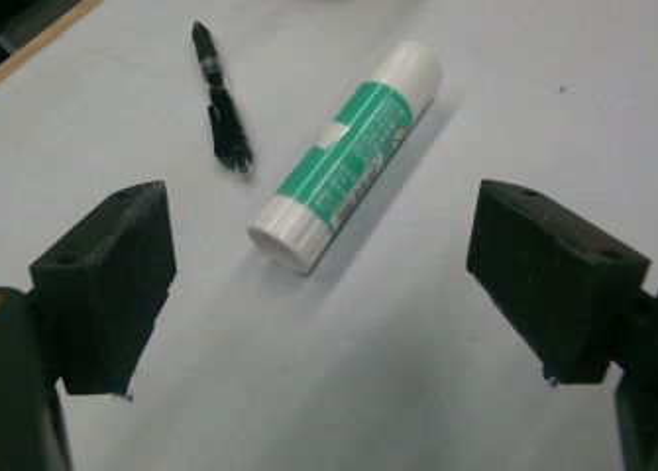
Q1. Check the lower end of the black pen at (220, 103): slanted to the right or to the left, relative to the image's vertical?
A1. Right

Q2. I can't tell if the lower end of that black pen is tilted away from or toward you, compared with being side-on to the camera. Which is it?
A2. Toward

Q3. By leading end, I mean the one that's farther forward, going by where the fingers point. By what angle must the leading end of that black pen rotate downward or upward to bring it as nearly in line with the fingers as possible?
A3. Turn it 35 degrees down

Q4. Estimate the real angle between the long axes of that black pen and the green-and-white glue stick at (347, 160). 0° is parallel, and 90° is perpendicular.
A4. 53 degrees

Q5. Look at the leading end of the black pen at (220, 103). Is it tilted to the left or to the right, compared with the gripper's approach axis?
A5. Left

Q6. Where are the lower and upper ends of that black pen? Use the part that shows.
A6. (239, 177) and (199, 21)

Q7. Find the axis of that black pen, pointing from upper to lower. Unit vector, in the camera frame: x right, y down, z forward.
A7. x=0.30, y=0.76, z=-0.57

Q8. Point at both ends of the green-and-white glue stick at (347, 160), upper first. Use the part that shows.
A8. (430, 51) and (272, 258)

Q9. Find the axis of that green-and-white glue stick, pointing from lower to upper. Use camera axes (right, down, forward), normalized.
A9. x=0.56, y=-0.76, z=0.33

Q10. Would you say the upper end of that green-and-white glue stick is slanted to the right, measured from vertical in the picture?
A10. Yes

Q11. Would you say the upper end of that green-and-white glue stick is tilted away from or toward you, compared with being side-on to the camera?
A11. Away

